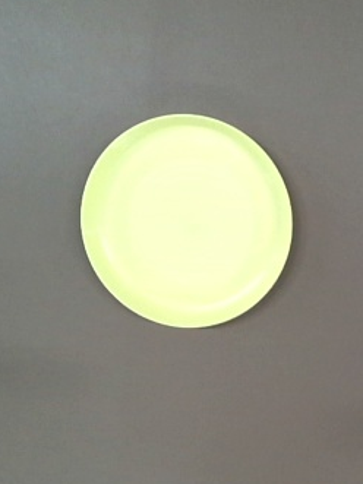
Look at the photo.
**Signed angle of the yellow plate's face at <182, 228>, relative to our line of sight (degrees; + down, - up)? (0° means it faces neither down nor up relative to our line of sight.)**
4

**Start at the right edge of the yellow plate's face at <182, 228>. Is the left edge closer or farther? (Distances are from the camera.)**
farther

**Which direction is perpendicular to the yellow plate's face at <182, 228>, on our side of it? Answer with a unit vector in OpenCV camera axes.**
(-0.17, 0.10, -0.98)

